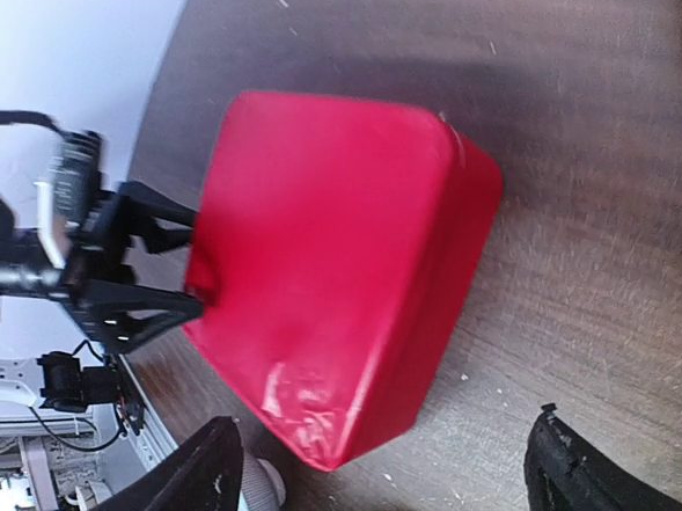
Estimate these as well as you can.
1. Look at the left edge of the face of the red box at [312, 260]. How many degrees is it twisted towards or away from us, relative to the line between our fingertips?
36 degrees away
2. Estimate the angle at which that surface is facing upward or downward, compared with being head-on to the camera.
5 degrees up
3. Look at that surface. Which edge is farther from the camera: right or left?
Left
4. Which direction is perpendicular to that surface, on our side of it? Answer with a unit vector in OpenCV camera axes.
[-0.67, -0.06, -0.74]
